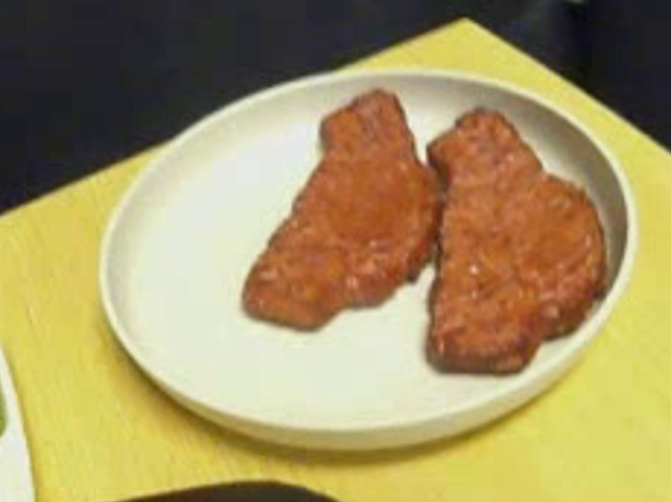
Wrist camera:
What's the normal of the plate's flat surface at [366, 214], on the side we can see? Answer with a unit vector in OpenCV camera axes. [-0.24, -0.68, -0.69]
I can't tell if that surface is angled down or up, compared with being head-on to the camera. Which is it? up
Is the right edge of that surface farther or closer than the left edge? closer
